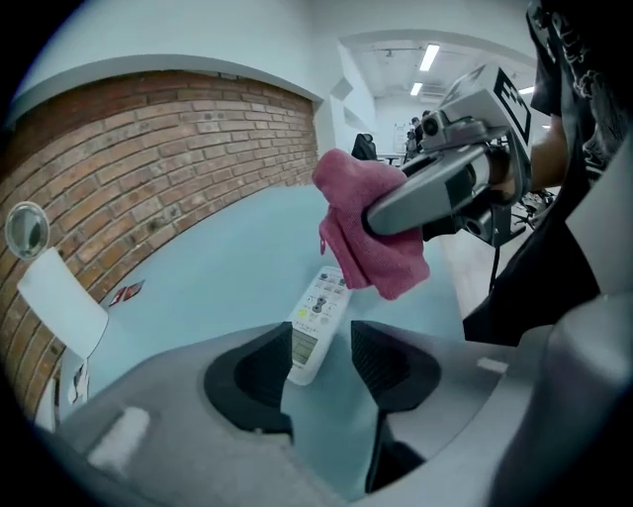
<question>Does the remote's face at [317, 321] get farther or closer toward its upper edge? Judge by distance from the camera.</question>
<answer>farther</answer>
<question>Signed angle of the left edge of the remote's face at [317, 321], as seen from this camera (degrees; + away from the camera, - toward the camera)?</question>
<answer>6</answer>
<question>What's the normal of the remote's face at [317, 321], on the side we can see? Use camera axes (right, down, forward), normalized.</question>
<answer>x=-0.10, y=-0.78, z=-0.62</answer>
